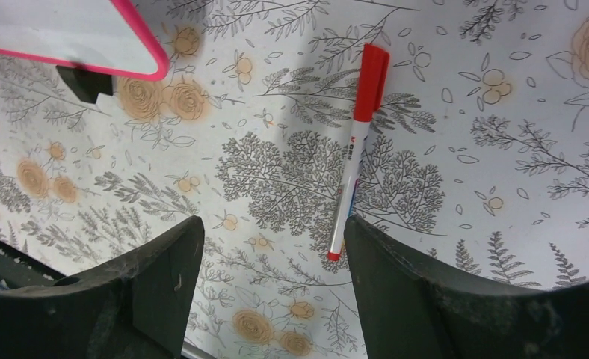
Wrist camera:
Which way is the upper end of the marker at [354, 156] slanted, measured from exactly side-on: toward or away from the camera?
toward
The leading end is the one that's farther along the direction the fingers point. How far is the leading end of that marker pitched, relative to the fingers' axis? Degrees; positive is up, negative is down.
63
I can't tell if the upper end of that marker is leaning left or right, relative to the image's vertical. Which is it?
right
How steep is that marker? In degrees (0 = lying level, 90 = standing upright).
1°
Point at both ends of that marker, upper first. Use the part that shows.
[379, 44] and [331, 260]
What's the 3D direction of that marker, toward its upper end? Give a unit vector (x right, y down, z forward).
x=0.14, y=-0.92, z=-0.37
